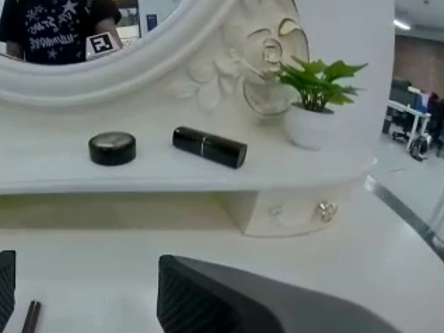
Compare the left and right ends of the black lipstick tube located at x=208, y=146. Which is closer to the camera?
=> the right end
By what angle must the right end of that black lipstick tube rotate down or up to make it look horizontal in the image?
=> turn it up by 19 degrees
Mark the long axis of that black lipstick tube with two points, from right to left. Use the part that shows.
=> x=244, y=159 and x=173, y=135
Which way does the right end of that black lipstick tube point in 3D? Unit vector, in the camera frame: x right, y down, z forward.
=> (0.89, 0.35, -0.29)
